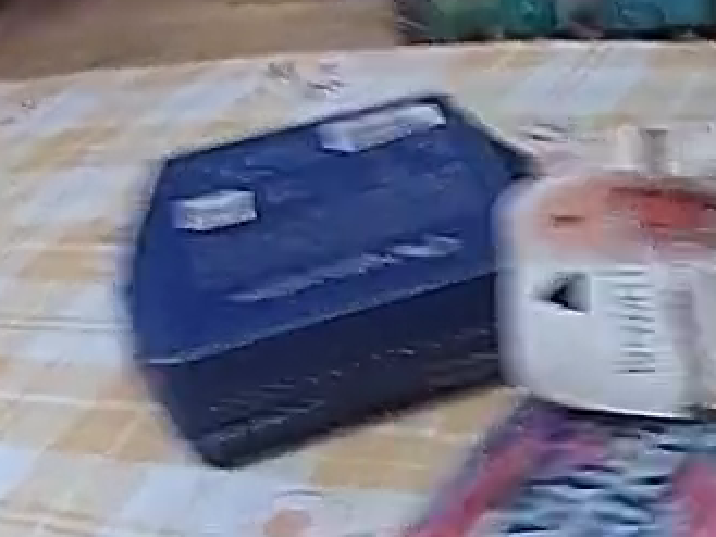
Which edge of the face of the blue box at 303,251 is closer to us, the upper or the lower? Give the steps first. Normal (right, down, forward): x=-0.24, y=-0.87, z=-0.42
Result: lower
